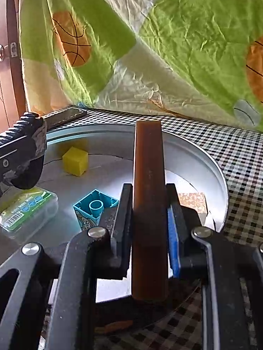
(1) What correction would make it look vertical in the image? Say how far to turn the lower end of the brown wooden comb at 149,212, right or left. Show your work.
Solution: Ends: lower 150,302; upper 148,120
Result: turn it 1° left
